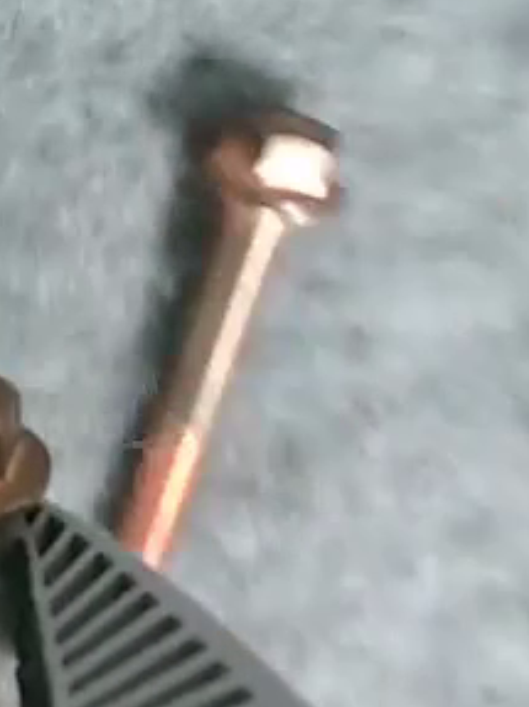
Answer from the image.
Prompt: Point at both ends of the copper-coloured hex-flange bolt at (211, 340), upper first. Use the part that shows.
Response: (289, 111) and (136, 561)

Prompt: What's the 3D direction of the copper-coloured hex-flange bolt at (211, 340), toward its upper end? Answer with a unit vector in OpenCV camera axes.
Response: (0.30, -0.84, -0.44)

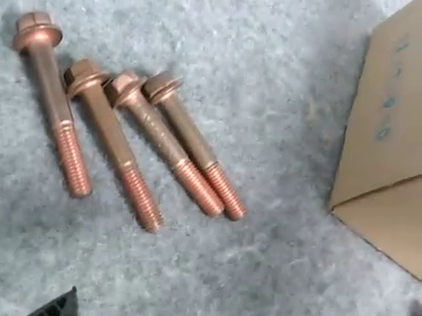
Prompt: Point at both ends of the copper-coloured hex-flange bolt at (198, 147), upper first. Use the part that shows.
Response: (152, 76) and (243, 216)

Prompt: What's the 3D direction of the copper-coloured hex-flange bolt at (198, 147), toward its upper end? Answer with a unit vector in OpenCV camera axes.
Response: (-0.54, -0.84, -0.07)

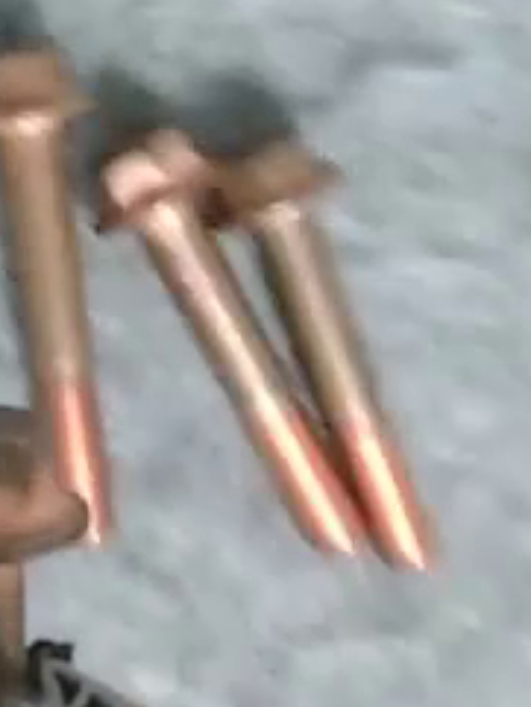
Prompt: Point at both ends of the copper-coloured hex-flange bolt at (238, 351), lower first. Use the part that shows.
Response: (343, 556) and (132, 145)

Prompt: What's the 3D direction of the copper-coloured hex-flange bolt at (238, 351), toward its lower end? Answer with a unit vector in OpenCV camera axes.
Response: (0.42, 0.83, 0.35)

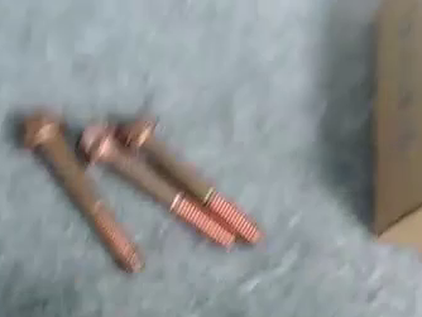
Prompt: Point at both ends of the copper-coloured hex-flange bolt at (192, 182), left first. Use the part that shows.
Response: (124, 121) and (258, 240)

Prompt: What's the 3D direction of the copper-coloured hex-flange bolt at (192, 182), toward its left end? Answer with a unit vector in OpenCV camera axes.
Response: (-0.76, -0.65, 0.06)

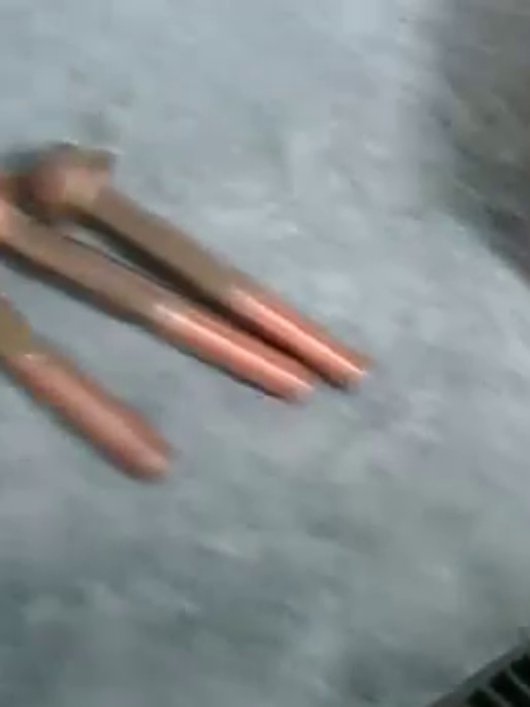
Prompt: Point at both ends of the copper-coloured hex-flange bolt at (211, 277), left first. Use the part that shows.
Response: (38, 160) and (361, 377)

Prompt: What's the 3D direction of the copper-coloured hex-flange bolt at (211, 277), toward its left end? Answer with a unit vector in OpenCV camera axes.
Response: (-0.81, -0.56, 0.15)

